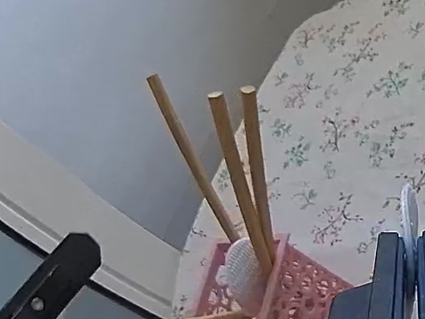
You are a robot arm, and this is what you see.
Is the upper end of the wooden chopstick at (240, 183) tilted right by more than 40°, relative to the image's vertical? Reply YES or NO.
NO

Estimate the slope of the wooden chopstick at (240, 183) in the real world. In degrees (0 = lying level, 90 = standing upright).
58°

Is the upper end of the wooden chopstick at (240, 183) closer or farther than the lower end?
closer

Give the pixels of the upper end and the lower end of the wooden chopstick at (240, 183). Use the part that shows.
(215, 92) and (269, 273)

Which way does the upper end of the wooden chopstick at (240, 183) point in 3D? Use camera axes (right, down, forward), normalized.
(-0.26, -0.85, -0.46)

